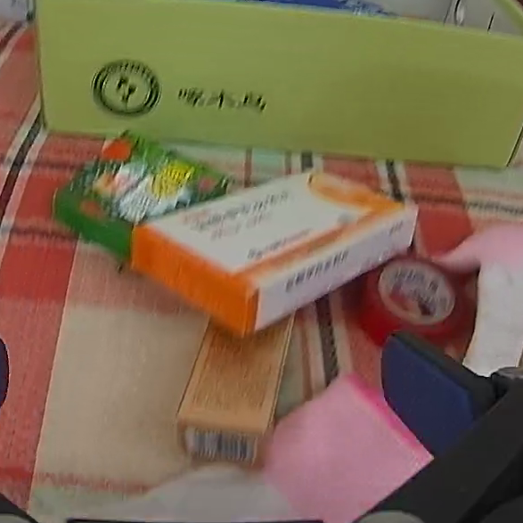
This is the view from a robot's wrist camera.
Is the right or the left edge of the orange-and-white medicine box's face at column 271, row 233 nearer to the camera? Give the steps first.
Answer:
Normal (right, down, forward): (0.10, -0.87, -0.49)
Result: left
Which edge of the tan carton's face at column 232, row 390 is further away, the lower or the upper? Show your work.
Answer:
Normal (right, down, forward): (0.09, -0.71, -0.70)
Result: upper
